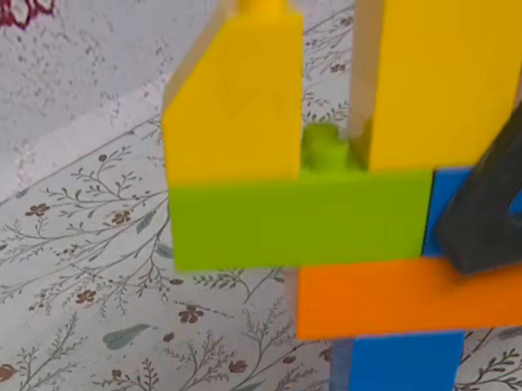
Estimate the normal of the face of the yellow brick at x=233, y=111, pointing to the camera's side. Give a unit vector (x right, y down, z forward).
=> x=0.07, y=0.17, z=-0.98
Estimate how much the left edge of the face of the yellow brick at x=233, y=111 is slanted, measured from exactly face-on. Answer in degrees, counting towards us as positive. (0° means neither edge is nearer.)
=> 2
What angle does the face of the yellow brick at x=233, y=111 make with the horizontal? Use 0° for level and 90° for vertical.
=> 71 deg
